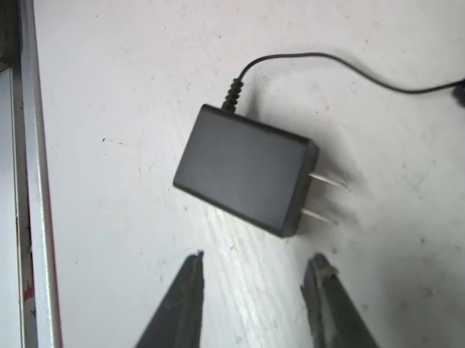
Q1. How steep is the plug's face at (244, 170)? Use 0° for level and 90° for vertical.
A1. 4°

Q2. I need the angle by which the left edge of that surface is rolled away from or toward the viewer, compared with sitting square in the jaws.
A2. 22° away from the viewer

